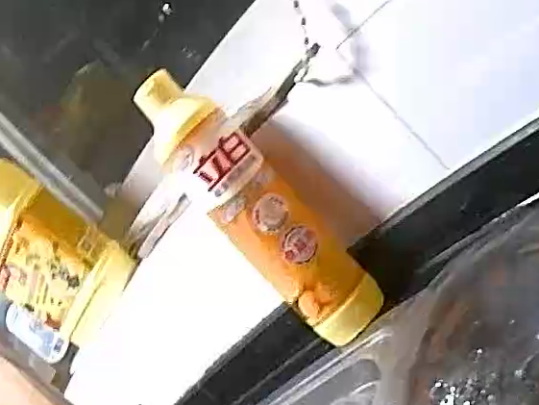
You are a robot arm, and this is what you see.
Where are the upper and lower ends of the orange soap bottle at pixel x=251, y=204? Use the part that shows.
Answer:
x=150, y=76 and x=361, y=331
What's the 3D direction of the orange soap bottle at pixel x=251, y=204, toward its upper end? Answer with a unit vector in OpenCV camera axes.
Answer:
[-0.66, -0.75, 0.01]
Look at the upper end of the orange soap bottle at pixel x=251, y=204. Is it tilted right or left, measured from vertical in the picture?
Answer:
left
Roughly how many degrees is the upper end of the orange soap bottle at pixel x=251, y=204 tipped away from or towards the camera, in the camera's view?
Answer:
away from the camera by 1 degree
